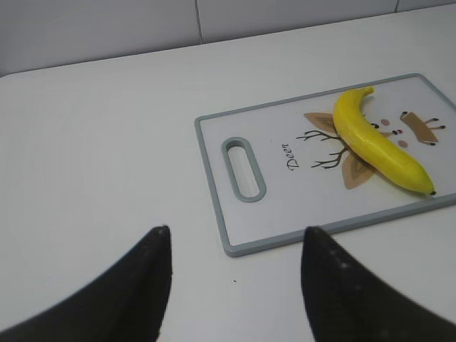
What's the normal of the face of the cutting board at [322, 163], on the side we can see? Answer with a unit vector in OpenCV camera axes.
[-0.08, -0.64, -0.77]
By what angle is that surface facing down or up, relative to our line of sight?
Up by 41 deg.
